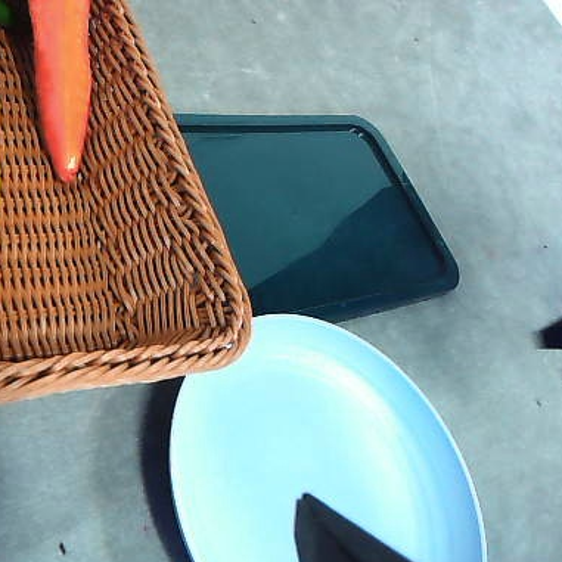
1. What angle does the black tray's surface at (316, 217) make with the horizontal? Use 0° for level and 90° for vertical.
1°.
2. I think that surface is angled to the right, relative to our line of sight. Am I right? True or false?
True.
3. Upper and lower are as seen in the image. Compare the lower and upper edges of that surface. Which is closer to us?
Lower.
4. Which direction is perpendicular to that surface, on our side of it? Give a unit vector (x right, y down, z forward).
[0.57, -0.51, -0.64]
